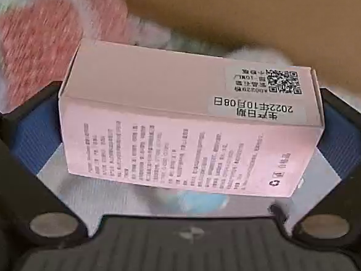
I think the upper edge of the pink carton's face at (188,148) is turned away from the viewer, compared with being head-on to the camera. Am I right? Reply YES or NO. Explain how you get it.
Normal (right, down, forward): [-0.03, 0.68, -0.74]
Result: NO

